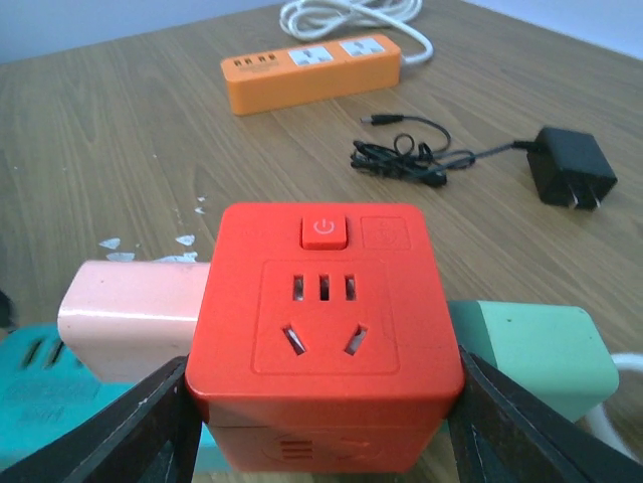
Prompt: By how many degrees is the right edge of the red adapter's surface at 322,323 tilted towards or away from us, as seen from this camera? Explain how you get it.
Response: Normal (right, down, forward): (0.02, -0.67, -0.75)
Result: 2 degrees away

